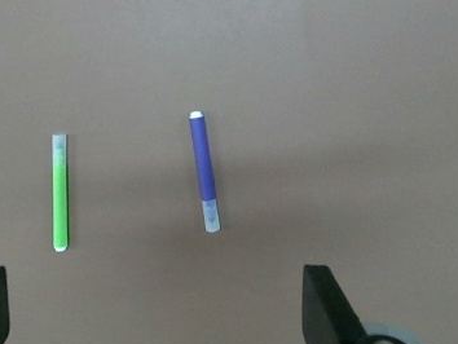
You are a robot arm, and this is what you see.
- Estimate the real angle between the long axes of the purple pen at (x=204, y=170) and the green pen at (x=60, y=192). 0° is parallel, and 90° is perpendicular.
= 8°.
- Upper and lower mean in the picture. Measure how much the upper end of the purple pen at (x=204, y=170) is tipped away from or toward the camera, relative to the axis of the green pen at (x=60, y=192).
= Toward the camera by 3°.
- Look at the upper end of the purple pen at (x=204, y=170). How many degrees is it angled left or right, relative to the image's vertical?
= Left by 9°.
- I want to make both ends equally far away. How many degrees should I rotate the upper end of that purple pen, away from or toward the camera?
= Turn it away from the camera by 13°.
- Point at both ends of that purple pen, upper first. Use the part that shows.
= (x=195, y=111) and (x=214, y=232)
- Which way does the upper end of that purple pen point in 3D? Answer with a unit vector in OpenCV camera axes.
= x=-0.14, y=-0.96, z=-0.22
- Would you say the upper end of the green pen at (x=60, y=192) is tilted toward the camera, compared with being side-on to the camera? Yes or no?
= Yes.
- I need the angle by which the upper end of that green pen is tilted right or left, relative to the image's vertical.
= Left by 1°.
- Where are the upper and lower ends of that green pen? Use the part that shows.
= (x=59, y=134) and (x=61, y=251)
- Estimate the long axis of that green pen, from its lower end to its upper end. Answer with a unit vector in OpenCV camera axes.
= x=0.00, y=-0.98, z=-0.17
